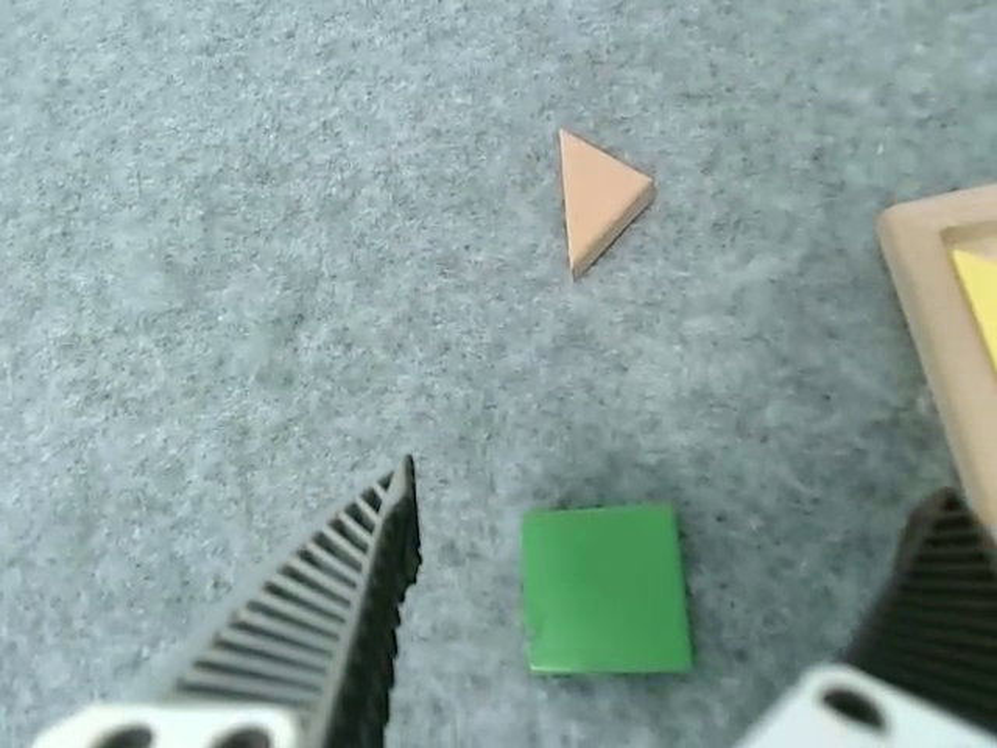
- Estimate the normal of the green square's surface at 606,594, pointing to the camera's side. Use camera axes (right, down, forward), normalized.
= (-0.26, -0.31, -0.91)
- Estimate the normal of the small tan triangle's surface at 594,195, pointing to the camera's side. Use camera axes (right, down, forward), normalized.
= (-0.31, -0.35, -0.89)
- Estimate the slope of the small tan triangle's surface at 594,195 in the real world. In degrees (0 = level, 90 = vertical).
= 4 deg
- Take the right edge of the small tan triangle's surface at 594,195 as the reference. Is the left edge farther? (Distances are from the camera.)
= yes
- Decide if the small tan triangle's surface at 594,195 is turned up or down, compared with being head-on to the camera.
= up
